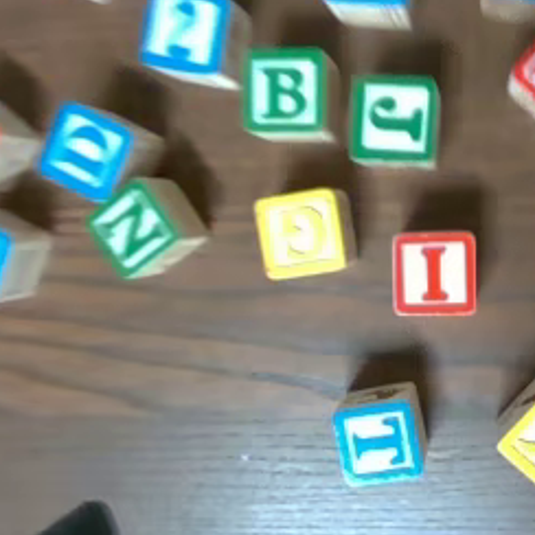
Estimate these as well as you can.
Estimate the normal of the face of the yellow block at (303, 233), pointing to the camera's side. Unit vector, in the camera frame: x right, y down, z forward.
[-0.28, 0.10, -0.96]
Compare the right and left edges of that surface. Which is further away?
Left
